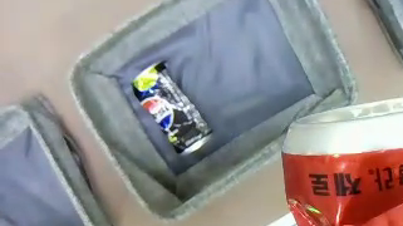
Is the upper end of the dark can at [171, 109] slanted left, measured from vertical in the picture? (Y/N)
Y
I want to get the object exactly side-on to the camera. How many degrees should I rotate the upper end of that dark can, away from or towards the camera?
turn it 4 degrees away from the camera
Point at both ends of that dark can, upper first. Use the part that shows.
[142, 71] and [201, 146]
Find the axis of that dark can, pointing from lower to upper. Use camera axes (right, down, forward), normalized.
x=-0.62, y=-0.77, z=-0.12
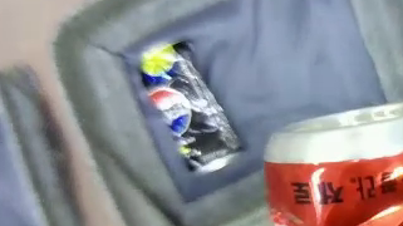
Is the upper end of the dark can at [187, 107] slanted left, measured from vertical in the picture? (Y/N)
Y
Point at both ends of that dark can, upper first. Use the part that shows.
[152, 46] and [223, 166]
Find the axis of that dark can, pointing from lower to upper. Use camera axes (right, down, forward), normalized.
x=-0.52, y=-0.85, z=-0.01
